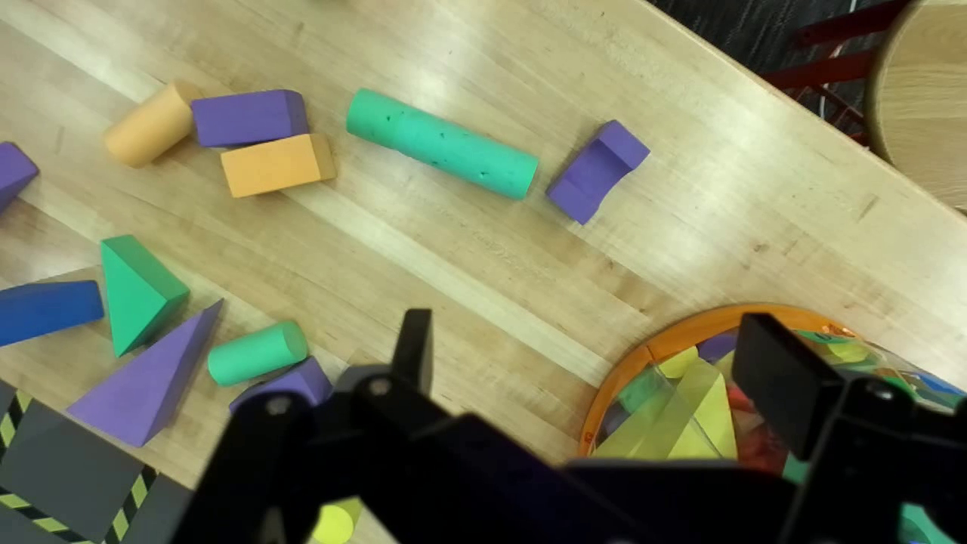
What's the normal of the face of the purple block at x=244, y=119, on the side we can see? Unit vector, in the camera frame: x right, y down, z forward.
[-0.03, 0.17, -0.98]
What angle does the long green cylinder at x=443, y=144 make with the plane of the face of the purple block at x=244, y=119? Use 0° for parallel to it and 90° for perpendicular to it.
3°
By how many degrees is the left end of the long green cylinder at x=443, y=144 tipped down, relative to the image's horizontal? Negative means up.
-23
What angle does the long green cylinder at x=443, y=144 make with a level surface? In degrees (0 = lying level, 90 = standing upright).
3°
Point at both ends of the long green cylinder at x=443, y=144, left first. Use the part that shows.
x=350, y=105 and x=531, y=182
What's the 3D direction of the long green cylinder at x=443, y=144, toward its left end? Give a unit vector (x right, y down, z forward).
[-0.92, -0.40, 0.02]
